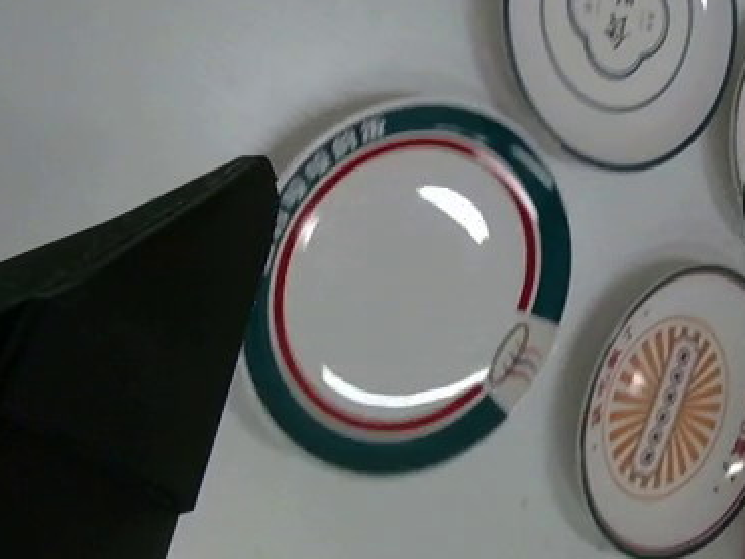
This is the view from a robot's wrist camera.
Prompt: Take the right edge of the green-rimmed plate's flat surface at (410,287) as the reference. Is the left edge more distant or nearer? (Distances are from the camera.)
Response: nearer

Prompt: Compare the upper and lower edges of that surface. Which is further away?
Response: the lower edge

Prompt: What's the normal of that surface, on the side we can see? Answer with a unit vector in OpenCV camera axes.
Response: (0.41, 0.23, -0.88)

